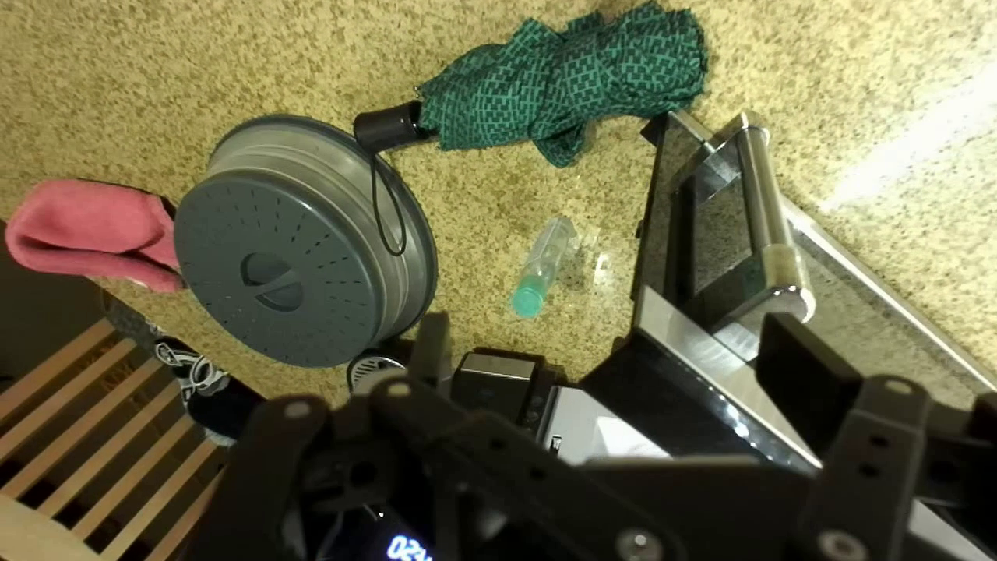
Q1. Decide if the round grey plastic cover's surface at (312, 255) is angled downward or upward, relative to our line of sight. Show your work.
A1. Normal (right, down, forward): x=-0.28, y=0.53, z=-0.80
Result: Downward.

